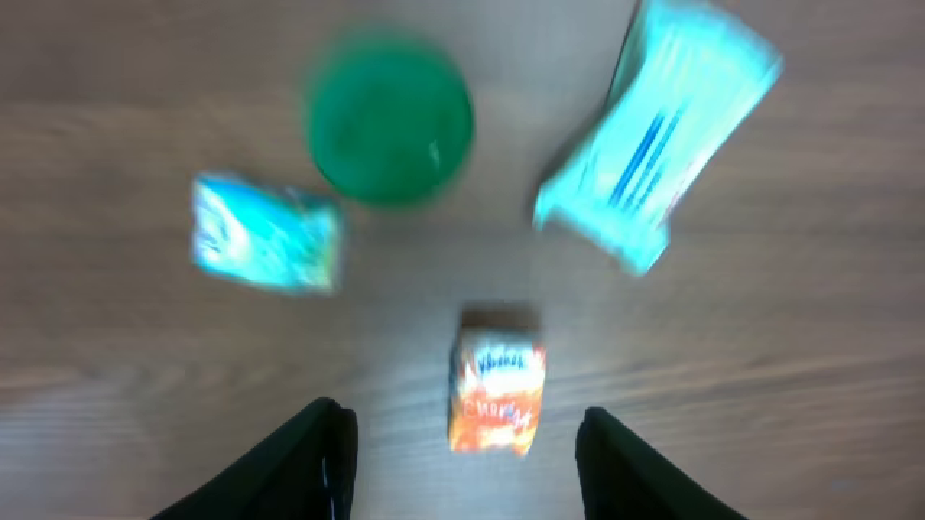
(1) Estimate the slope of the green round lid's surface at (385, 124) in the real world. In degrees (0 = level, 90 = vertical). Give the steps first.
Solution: Normal (right, down, forward): [-0.01, 0.25, -0.97]
Up: [-0.03, 0.28, -0.96]
Result: 2 degrees.
